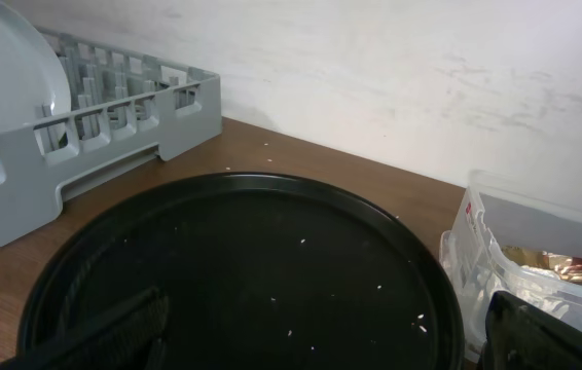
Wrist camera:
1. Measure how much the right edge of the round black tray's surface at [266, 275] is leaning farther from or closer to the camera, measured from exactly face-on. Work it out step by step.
Normal (right, down, forward): [0.12, -0.85, -0.51]
Result: 5° farther
